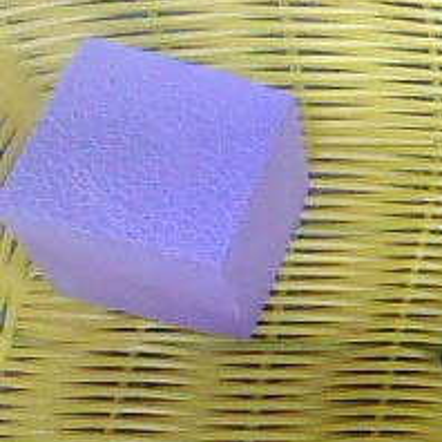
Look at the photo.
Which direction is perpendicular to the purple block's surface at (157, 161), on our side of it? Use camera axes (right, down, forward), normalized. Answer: (-0.13, -0.48, -0.87)
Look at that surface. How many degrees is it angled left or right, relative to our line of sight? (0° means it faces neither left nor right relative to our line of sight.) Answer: Left by 11 deg
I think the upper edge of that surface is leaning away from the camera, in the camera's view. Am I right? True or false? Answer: True
